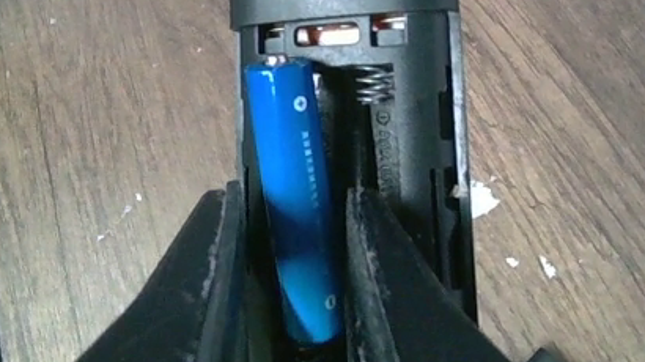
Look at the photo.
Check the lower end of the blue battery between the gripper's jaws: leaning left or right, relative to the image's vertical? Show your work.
Ends: lower column 319, row 343; upper column 277, row 58
Result: Right.

